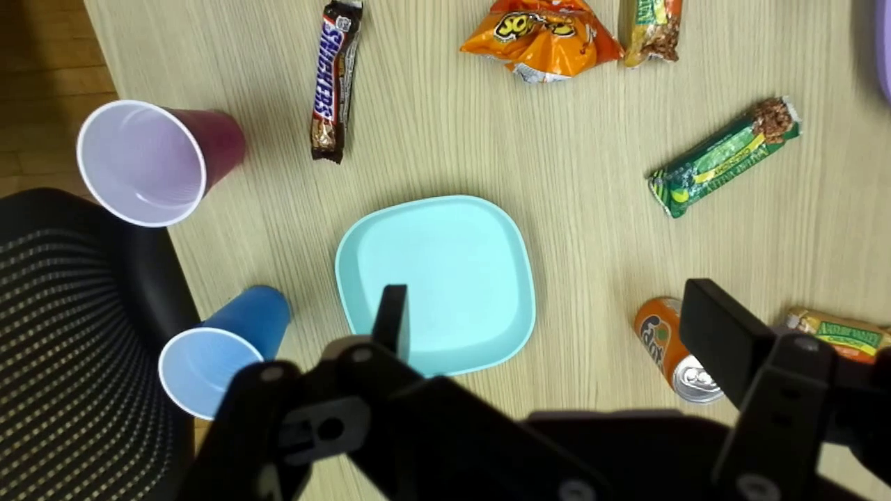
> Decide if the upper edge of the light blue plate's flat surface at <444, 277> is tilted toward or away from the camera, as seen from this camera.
toward the camera
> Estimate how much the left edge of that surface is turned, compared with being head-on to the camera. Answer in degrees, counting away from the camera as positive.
3
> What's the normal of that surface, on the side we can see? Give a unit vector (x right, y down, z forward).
x=-0.04, y=0.34, z=-0.94
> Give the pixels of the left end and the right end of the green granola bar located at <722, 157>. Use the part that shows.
<658, 202> and <795, 107>
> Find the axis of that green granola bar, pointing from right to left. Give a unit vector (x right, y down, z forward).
x=-0.78, y=0.58, z=0.23
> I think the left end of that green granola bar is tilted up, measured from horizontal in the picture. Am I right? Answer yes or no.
no
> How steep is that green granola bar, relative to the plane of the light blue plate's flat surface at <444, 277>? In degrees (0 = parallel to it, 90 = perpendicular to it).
1 degree
